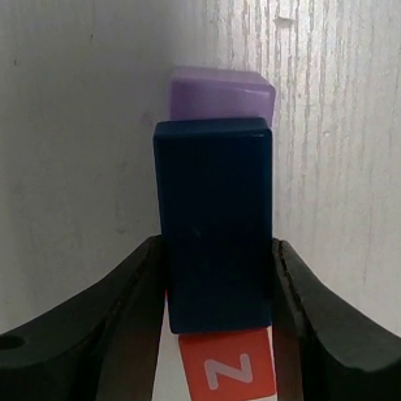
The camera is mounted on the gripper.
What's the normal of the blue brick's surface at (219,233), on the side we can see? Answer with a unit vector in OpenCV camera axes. [-0.01, 0.39, -0.92]
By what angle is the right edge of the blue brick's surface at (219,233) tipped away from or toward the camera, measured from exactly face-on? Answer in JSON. {"direction": "away", "degrees": 2}
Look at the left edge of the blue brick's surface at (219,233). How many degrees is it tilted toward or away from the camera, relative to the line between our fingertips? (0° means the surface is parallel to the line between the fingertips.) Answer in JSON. {"direction": "toward", "degrees": 4}
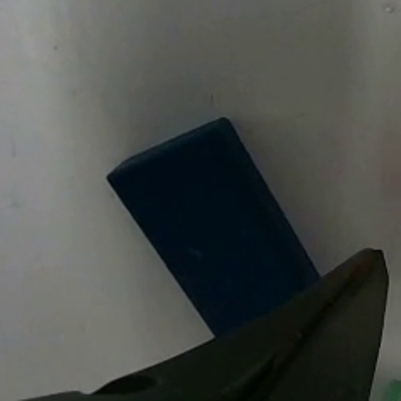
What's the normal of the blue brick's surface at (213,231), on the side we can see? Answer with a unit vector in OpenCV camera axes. [-0.23, 0.34, -0.91]
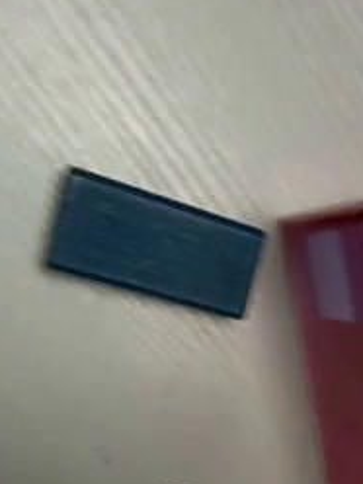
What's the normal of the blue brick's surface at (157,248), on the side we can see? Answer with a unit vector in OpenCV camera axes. [0.17, -0.07, -0.98]
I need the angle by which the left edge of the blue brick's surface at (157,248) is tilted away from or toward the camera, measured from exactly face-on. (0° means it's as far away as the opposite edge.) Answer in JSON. {"direction": "toward", "degrees": 8}
